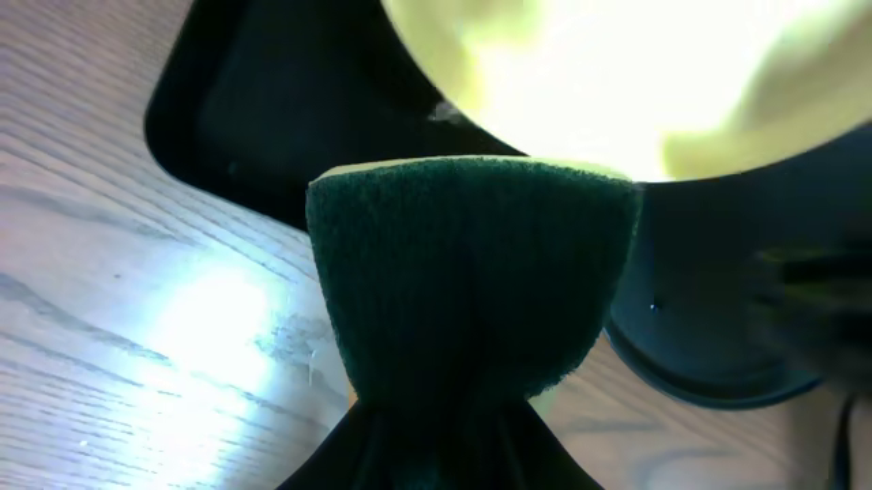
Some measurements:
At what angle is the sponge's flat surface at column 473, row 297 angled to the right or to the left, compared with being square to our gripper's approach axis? right by 5 degrees
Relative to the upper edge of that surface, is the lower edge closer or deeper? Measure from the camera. deeper
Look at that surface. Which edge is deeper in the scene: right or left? right
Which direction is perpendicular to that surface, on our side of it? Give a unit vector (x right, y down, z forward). x=0.07, y=0.18, z=-0.98
